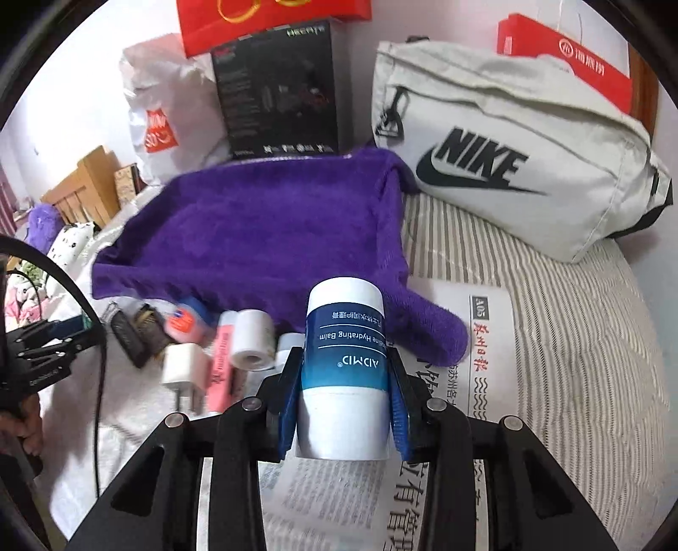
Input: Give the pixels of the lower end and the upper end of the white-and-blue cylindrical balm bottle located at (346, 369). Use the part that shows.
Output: (343, 460) and (348, 277)
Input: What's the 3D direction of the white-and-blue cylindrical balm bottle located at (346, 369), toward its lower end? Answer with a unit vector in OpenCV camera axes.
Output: (-0.04, 0.80, -0.59)
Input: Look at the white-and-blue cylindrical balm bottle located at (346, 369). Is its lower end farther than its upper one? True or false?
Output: False.
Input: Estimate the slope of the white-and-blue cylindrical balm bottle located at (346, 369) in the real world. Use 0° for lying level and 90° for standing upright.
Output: 7°.
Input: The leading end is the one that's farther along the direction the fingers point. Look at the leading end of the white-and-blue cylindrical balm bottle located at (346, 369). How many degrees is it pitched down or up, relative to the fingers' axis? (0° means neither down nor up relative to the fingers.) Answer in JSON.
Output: {"direction": "up", "degrees": 41}
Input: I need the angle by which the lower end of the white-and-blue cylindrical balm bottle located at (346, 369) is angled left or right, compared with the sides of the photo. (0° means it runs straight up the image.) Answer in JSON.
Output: {"direction": "left", "degrees": 2}
